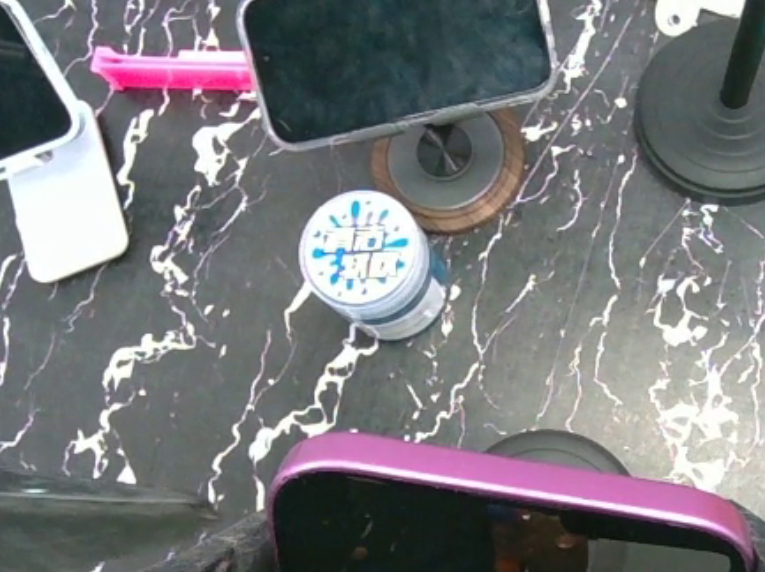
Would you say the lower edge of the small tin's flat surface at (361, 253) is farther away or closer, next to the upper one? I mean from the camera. Closer
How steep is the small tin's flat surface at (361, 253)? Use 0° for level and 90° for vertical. 1°
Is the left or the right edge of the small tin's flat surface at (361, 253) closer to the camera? Right
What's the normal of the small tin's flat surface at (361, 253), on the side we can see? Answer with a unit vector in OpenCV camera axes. [-0.29, -0.28, -0.91]
